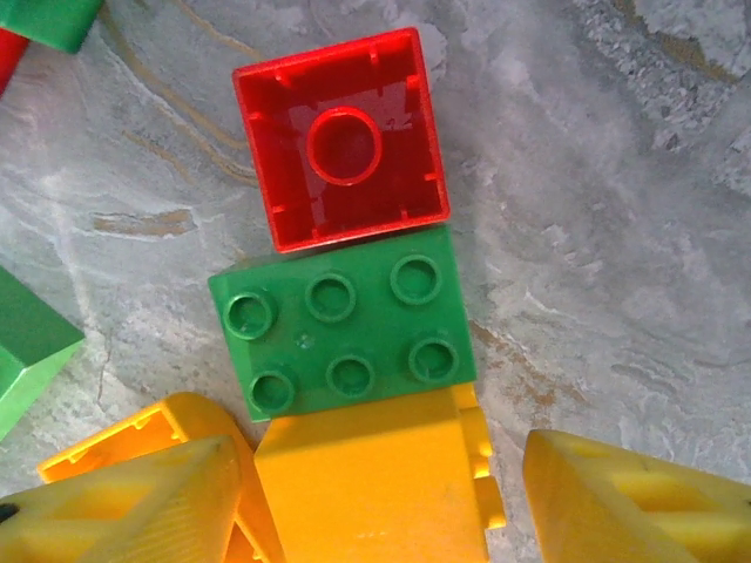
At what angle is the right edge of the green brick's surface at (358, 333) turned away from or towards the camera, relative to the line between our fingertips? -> Towards the camera by 2°
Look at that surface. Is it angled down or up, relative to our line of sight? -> Down
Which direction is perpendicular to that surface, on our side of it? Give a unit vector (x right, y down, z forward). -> (-0.04, 0.22, -0.97)
